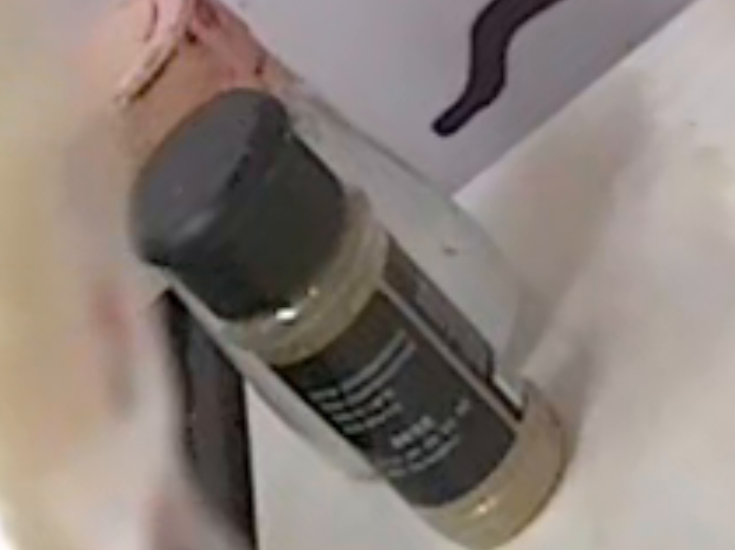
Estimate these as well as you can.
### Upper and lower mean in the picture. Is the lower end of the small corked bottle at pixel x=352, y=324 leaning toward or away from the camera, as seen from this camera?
away from the camera

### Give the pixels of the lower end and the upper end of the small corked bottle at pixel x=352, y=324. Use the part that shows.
x=533, y=516 and x=170, y=132

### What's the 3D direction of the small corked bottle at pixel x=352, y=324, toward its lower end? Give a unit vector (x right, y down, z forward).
[0.63, 0.63, 0.45]

